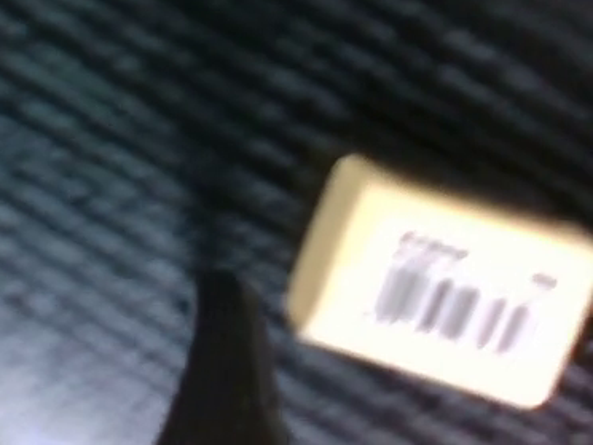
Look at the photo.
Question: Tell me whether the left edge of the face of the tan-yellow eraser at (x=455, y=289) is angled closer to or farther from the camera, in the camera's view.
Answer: closer to the camera

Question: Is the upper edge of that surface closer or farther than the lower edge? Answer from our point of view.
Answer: closer

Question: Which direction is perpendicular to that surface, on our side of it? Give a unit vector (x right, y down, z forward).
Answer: [0.20, 0.26, -0.94]

